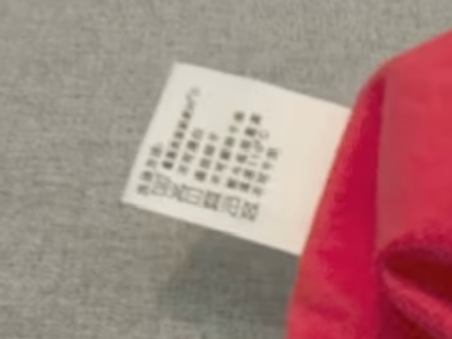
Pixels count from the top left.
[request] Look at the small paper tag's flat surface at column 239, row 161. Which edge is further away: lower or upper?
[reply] Upper
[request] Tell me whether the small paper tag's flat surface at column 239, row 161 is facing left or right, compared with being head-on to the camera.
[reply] Left
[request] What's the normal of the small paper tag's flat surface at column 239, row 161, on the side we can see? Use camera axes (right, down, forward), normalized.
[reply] [-0.20, -0.42, -0.89]
